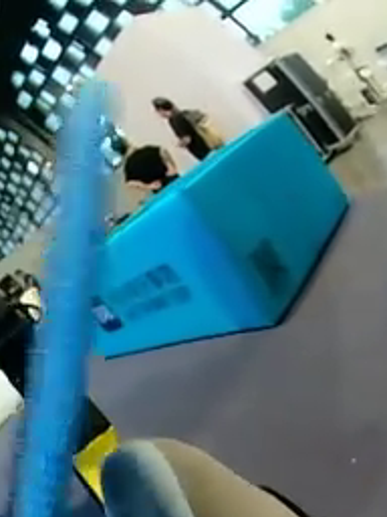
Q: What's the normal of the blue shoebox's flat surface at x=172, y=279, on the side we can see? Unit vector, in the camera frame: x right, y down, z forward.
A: [-0.52, 0.53, -0.67]
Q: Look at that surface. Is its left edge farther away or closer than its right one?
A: Farther away.
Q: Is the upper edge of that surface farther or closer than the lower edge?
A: Closer.
